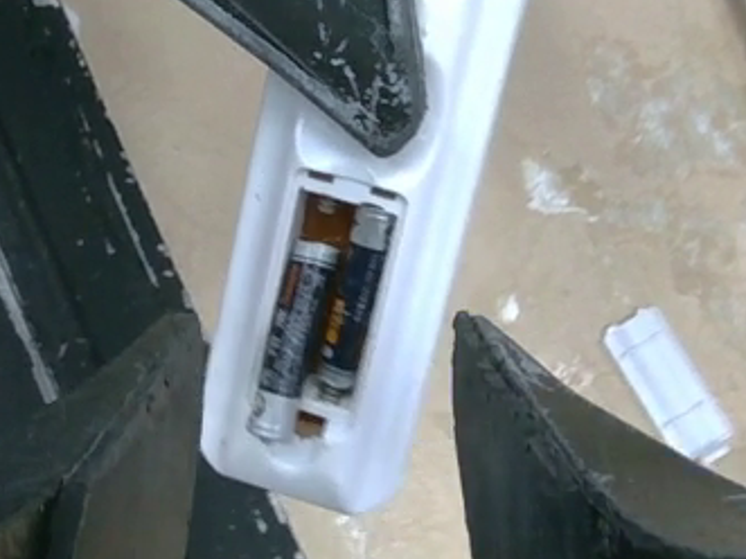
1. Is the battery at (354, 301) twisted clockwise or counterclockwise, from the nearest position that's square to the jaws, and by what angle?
CW by 16 degrees
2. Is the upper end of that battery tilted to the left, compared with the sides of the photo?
no
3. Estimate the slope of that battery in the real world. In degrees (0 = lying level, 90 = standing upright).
18 degrees
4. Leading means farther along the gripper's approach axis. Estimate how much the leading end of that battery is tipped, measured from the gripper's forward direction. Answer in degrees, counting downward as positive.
-55
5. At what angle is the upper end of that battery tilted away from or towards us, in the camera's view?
towards by 19 degrees
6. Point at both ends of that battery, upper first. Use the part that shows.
(378, 205) and (330, 400)
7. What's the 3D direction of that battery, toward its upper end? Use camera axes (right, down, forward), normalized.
(0.23, -0.93, -0.30)
